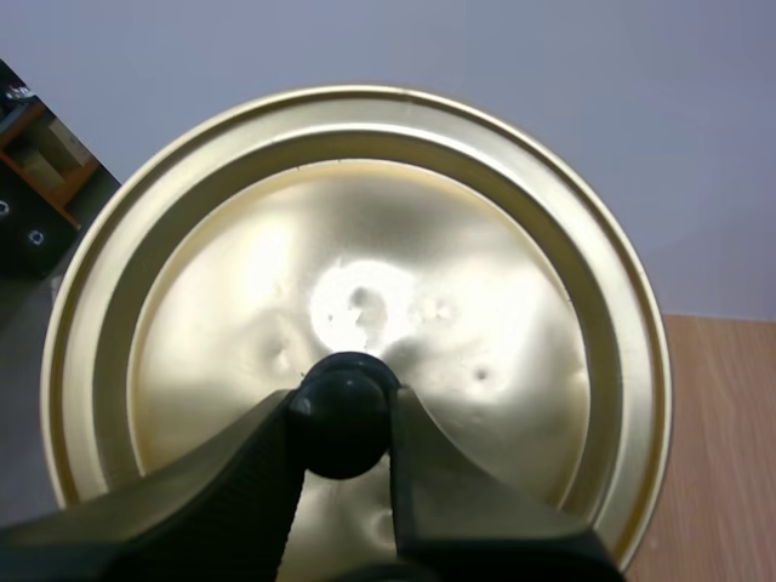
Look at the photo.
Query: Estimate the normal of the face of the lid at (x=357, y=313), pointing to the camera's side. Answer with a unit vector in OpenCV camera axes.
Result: (-0.03, -0.12, -0.99)
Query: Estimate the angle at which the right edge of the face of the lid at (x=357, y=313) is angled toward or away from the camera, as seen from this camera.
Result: toward by 5°
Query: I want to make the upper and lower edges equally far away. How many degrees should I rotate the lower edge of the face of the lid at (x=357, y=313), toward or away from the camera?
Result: turn it away from the camera by 4°
